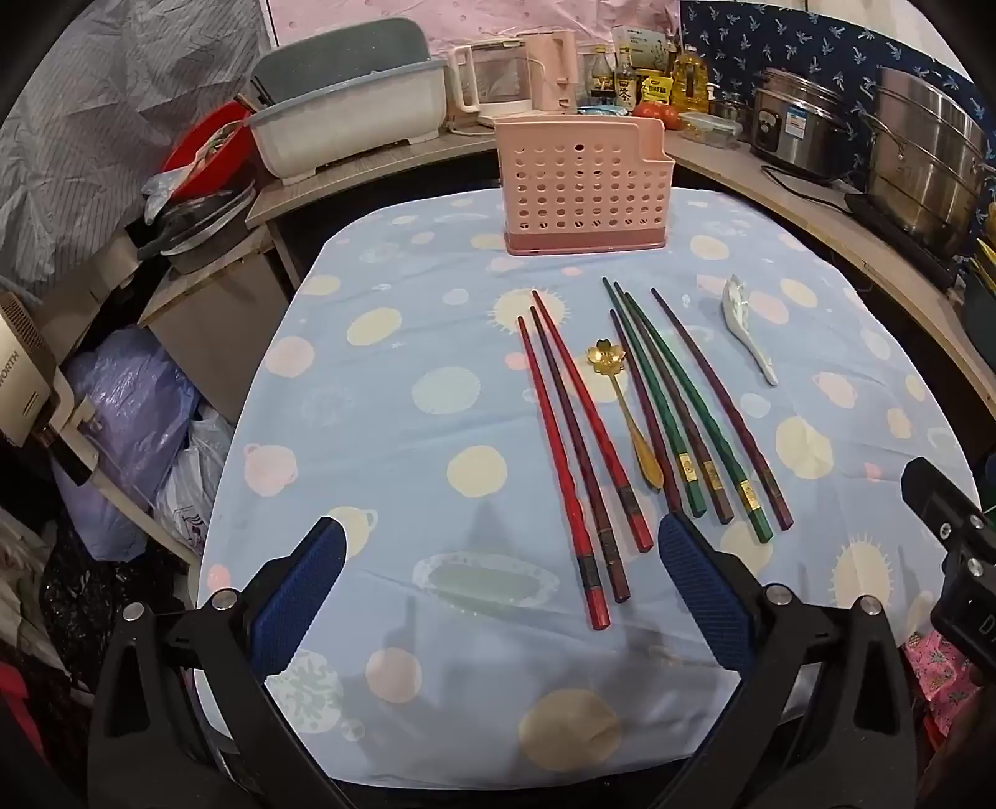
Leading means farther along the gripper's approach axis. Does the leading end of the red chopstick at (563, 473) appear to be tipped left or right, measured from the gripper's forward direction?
left
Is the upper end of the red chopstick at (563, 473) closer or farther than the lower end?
farther
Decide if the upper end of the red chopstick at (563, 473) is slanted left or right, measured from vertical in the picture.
left
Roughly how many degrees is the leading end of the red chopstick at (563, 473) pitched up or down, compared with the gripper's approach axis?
33 deg up
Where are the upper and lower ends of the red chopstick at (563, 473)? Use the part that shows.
(519, 317) and (602, 629)
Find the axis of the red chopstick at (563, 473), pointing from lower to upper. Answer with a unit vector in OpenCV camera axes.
[-0.13, -0.75, 0.65]
